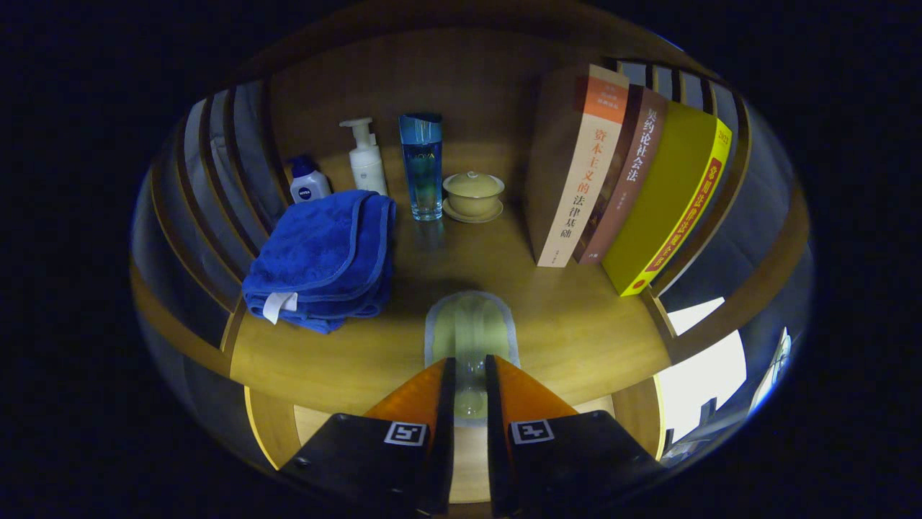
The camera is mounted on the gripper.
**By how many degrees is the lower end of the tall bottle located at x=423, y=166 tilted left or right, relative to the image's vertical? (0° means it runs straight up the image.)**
4 degrees right

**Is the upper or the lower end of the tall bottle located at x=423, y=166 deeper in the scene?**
The lower end

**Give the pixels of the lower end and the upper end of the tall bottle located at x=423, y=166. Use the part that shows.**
x=427, y=221 and x=420, y=113

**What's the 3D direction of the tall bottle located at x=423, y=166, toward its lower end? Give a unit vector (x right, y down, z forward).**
x=-0.03, y=0.64, z=0.77

